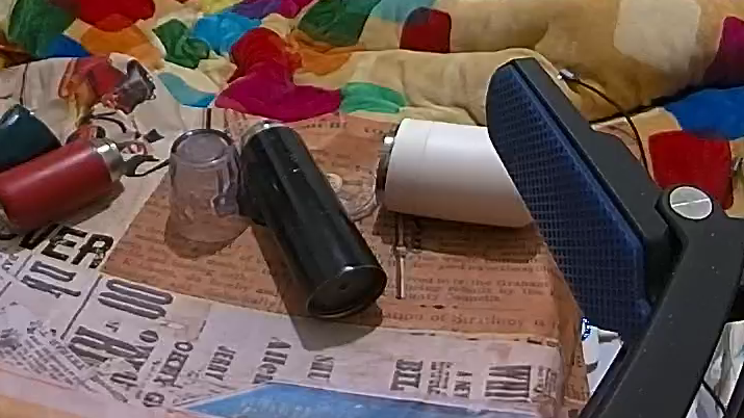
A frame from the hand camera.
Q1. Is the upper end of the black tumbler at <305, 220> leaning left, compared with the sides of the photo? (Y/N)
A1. Y

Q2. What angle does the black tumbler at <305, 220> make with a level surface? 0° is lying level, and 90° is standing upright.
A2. 0°

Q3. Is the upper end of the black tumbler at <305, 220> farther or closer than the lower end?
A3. Farther

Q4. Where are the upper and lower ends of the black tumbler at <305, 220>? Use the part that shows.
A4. <251, 128> and <360, 310>

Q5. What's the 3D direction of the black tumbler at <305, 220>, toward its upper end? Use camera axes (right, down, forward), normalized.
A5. (-0.46, -0.63, 0.63)

